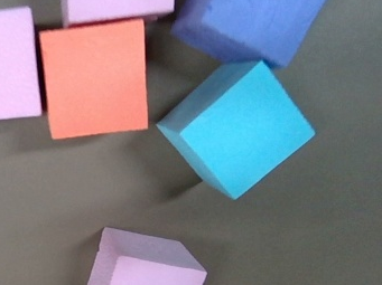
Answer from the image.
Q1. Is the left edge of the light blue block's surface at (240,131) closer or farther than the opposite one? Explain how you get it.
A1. Normal (right, down, forward): (0.31, 0.14, -0.94)
Result: Closer.

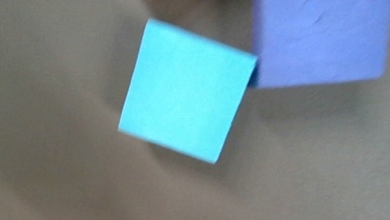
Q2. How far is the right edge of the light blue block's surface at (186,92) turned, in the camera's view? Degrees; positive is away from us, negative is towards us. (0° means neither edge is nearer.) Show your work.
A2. Normal (right, down, forward): (-0.06, 0.03, -1.00)
Result: -5

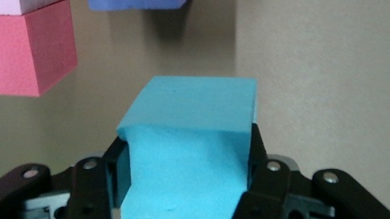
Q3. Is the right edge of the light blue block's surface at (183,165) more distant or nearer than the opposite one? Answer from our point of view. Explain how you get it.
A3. Normal (right, down, forward): (-0.17, 0.46, -0.87)
Result: Nearer.

